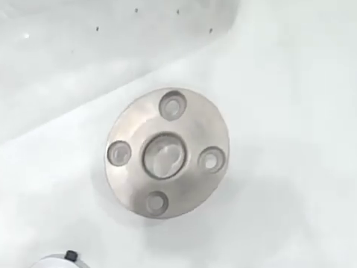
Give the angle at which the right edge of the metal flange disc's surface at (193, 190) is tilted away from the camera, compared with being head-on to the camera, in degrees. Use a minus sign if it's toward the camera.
3
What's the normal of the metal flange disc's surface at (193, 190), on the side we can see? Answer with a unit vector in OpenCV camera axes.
x=0.01, y=-0.10, z=-0.99
